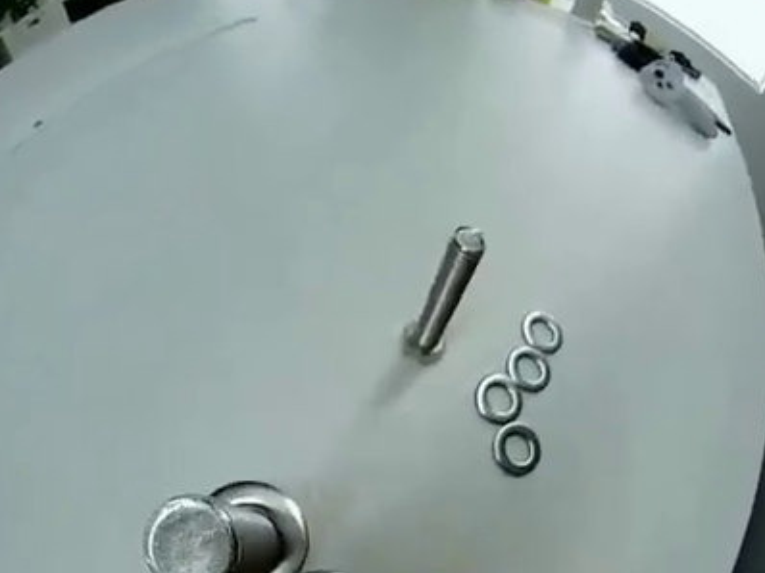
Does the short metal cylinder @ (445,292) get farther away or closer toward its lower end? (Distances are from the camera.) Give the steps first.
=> Ends: lower (415,357); upper (475,228)
Axis, upper to lower (right, down, forward): (-0.13, 0.58, 0.81)
Result: farther away
